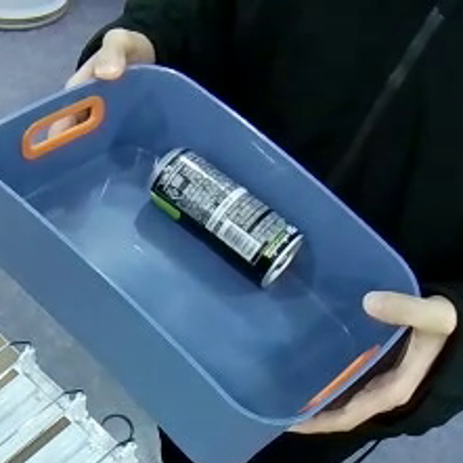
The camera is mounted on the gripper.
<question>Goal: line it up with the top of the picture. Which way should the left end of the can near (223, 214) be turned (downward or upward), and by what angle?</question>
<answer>turn it down by 36°</answer>
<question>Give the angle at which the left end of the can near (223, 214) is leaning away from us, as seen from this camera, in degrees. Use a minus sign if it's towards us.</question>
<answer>11</answer>
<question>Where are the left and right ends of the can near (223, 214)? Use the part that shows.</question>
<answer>(154, 166) and (290, 264)</answer>
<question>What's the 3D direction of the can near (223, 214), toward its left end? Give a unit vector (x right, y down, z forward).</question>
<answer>x=-0.80, y=-0.58, z=0.17</answer>
